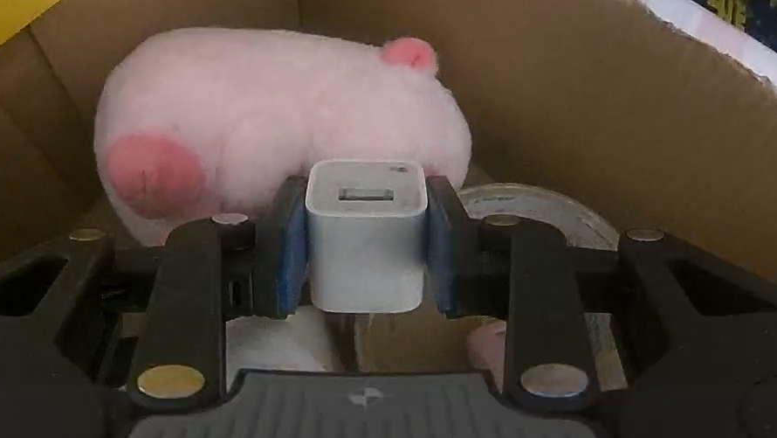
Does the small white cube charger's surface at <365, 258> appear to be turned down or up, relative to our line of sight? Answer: down
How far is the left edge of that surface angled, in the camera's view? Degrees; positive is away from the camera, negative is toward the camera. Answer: -1
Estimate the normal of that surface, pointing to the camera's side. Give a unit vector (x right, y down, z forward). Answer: x=0.05, y=0.39, z=-0.92
